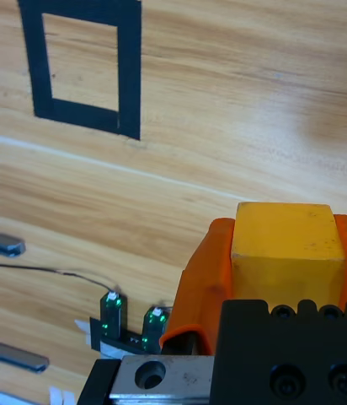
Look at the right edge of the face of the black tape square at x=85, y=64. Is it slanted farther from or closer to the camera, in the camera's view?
closer
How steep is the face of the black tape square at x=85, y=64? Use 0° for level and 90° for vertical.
0 degrees
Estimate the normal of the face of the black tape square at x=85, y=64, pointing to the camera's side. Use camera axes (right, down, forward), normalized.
x=-0.45, y=0.40, z=-0.80
